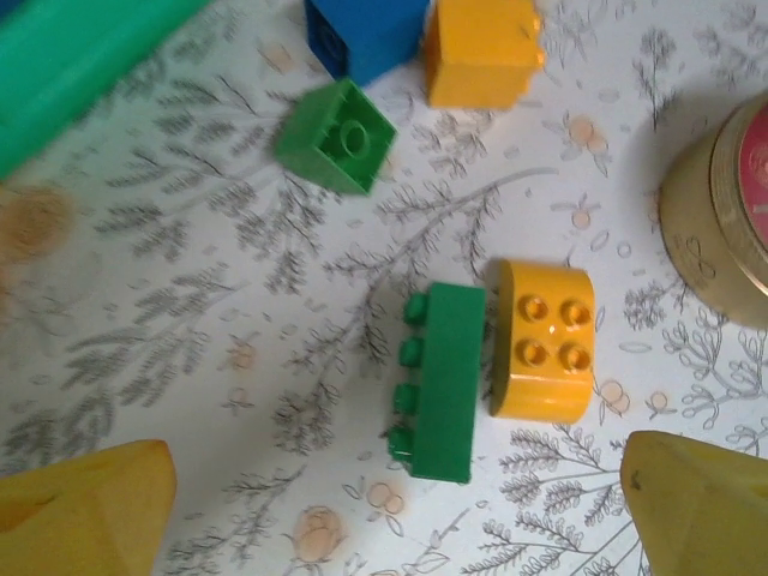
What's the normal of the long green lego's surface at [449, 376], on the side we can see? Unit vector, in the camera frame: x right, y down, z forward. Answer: (-0.01, -0.25, -0.97)
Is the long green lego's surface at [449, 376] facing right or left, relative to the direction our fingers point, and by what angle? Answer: right by 1 deg
